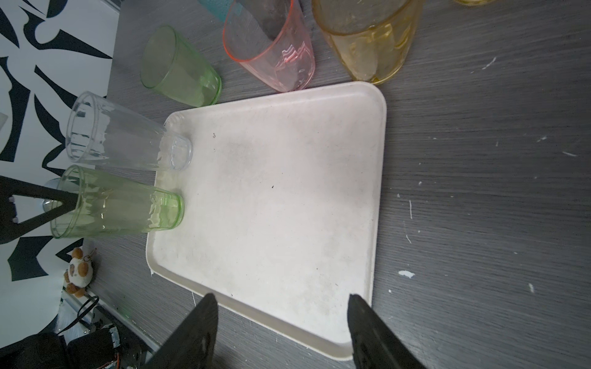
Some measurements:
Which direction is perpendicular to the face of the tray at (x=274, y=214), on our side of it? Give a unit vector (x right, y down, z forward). (-0.43, -0.10, -0.90)
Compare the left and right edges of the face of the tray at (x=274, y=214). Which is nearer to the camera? right
